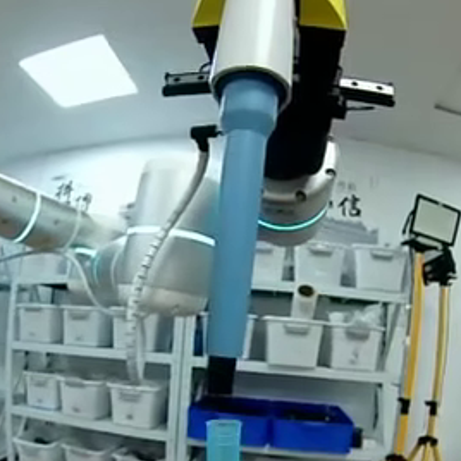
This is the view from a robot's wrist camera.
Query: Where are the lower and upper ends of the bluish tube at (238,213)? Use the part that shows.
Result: (222,357) and (254,72)
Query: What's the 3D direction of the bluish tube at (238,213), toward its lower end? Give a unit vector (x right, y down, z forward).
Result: (-0.11, 0.96, -0.26)
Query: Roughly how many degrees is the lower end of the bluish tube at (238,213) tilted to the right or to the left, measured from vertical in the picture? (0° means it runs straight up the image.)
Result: to the left by 6°
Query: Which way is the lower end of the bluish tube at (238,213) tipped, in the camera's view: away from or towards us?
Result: towards us
